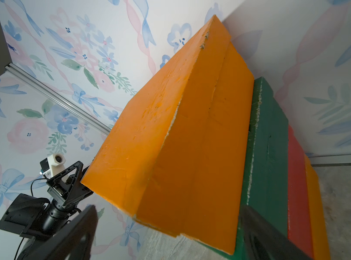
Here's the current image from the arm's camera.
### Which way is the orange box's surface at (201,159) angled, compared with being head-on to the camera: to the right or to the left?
right

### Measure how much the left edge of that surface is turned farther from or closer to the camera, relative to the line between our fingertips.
closer by 38°

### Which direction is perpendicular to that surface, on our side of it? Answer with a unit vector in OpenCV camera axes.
[0.62, -0.18, -0.76]

